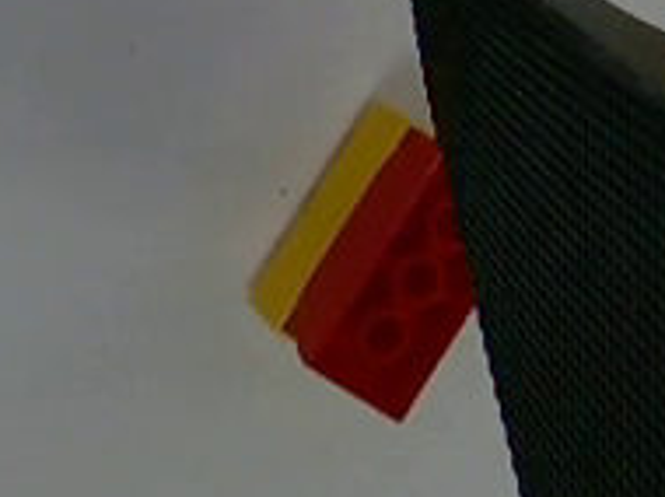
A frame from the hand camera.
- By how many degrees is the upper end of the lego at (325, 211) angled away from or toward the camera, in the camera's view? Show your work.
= Ends: upper (392, 108); lower (257, 316)
Axis, lower to upper (right, down, forward): [0.56, -0.82, -0.13]
Result: Toward the camera by 6 degrees
